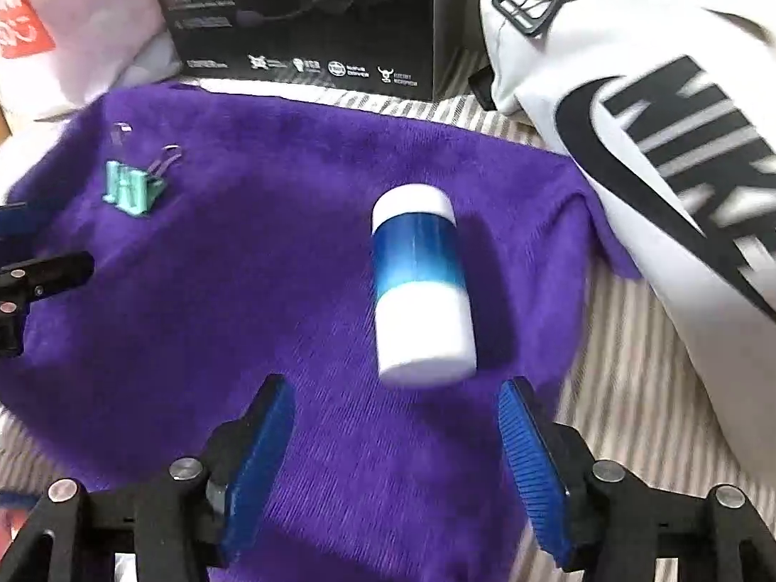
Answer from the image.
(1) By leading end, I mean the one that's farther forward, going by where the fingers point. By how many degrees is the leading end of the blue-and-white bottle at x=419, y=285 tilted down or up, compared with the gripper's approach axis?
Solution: Up by 46 degrees
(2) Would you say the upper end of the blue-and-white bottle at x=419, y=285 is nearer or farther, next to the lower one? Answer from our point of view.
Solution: Farther
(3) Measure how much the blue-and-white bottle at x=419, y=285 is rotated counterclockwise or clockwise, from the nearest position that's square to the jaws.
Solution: Counterclockwise by 4 degrees
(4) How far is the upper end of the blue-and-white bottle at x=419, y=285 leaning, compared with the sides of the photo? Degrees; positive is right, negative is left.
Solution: -5
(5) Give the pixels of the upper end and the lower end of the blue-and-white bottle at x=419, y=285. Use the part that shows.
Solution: x=411, y=183 and x=427, y=386
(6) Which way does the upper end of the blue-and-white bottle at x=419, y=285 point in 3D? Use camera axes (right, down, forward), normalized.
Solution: [-0.04, -0.89, 0.45]
